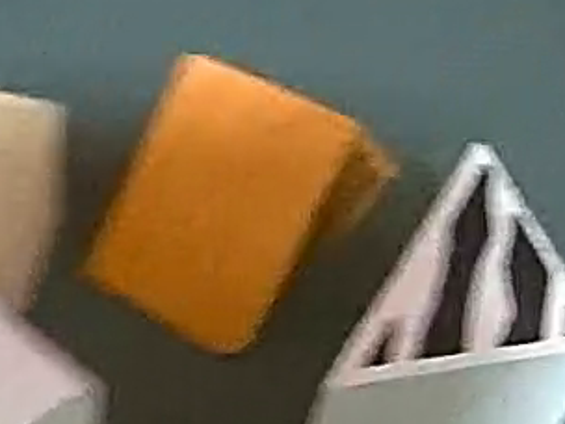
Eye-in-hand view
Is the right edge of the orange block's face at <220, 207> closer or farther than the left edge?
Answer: Closer
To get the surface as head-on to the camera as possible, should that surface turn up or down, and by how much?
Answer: Turn it 8° down
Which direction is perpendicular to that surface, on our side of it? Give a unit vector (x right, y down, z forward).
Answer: [-0.23, -0.13, -0.96]
